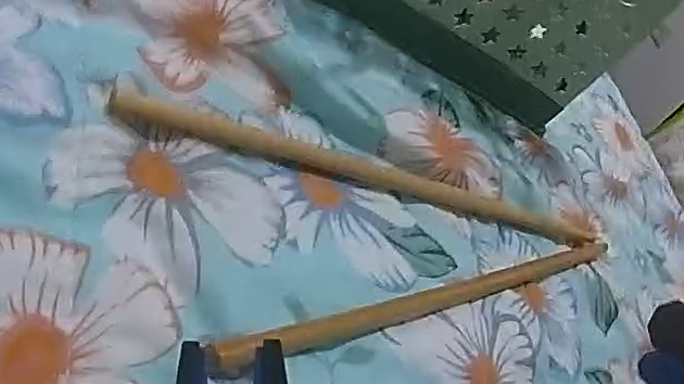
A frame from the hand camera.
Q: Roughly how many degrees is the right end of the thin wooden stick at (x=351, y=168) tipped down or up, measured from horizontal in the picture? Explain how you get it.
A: Ends: right (x=592, y=241); left (x=107, y=101)
Result: Down by 16 deg.
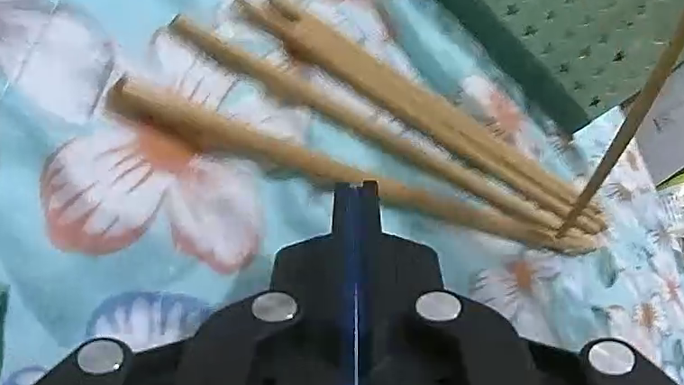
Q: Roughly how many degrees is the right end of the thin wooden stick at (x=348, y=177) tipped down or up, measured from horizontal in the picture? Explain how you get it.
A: Ends: right (x=591, y=251); left (x=110, y=88)
Result: Down by 19 deg.
